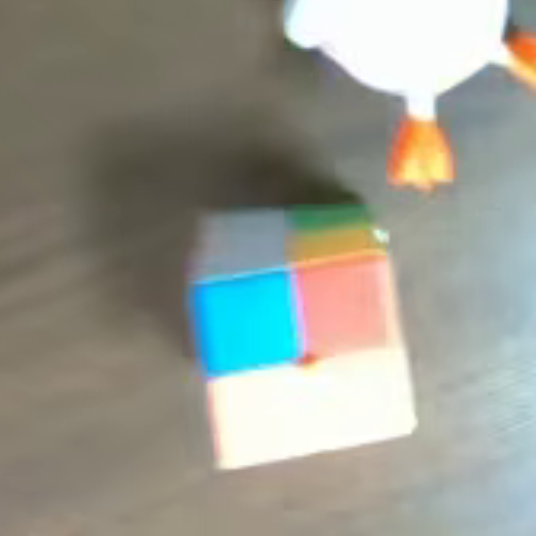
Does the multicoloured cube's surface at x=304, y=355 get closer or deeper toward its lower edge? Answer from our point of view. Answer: Deeper
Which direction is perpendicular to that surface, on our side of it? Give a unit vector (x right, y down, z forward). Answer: x=0.06, y=0.34, z=-0.94
